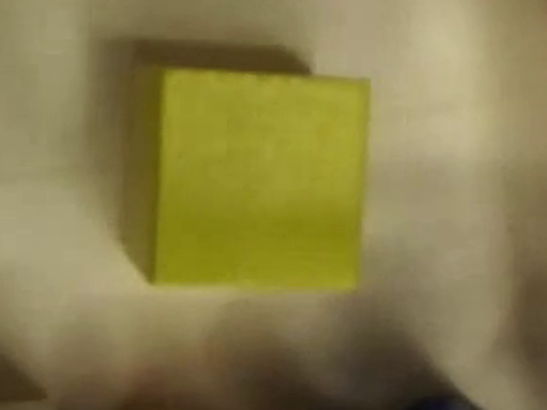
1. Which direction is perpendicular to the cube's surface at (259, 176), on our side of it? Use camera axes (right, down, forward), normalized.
x=0.24, y=0.12, z=-0.96
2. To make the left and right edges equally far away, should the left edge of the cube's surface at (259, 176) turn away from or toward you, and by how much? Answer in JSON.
{"turn": "away", "degrees": 13}
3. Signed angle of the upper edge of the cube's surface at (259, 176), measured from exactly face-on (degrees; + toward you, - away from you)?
6
